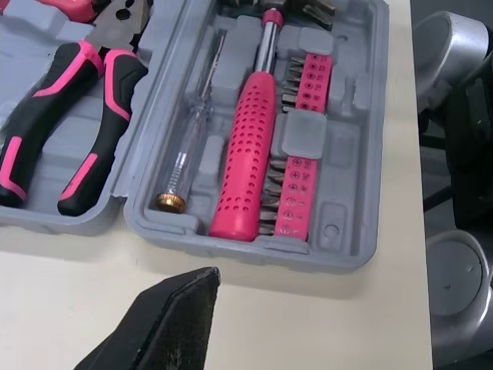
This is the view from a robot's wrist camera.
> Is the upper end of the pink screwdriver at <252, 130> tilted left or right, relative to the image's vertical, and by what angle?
right by 10 degrees
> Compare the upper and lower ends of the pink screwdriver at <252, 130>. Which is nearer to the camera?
the lower end
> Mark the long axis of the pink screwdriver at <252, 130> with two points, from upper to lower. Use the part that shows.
<274, 8> and <234, 240>
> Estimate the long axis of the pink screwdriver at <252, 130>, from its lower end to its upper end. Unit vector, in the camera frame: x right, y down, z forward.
x=0.15, y=-0.85, z=0.50
